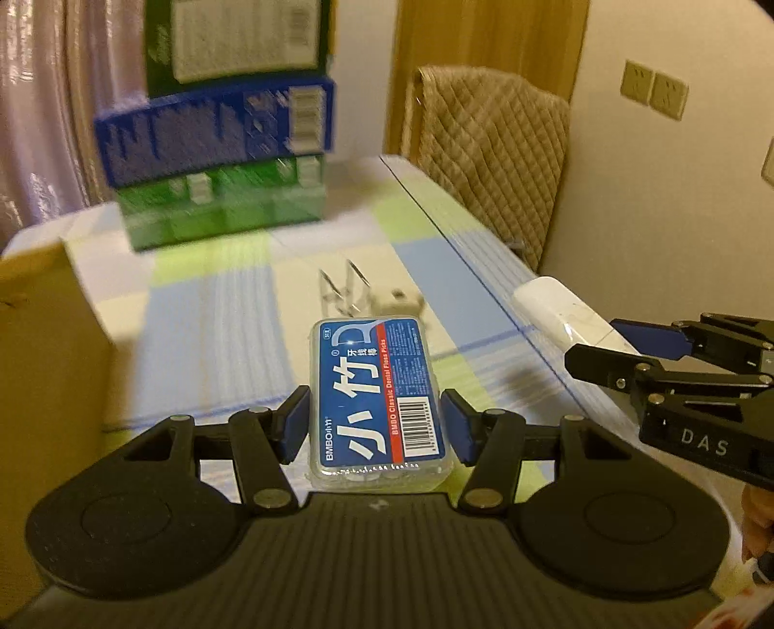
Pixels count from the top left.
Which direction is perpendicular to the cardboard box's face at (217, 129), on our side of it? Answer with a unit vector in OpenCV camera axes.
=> (0.34, 0.69, -0.64)
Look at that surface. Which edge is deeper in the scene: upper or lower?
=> the lower edge
